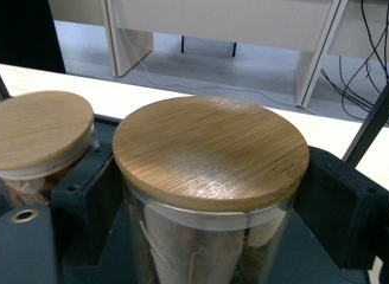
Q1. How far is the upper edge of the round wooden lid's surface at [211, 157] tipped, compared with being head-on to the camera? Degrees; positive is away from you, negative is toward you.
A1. 49

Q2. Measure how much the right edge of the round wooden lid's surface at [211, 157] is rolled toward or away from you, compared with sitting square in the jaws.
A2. 1 degree away

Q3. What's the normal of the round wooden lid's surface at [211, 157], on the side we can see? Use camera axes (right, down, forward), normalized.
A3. [0.05, -0.79, -0.61]

